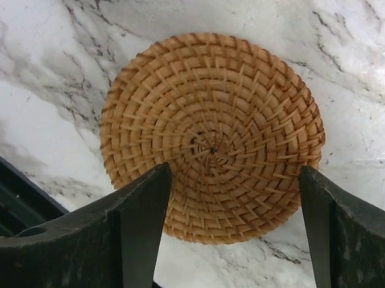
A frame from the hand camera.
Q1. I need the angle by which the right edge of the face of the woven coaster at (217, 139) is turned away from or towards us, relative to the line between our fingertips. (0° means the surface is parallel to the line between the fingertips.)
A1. 4° towards.

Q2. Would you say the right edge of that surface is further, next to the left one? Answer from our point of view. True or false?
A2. False.

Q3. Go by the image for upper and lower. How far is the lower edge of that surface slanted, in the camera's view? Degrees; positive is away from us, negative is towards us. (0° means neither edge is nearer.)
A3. 17

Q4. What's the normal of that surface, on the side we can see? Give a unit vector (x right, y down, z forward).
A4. [-0.23, 0.31, -0.92]

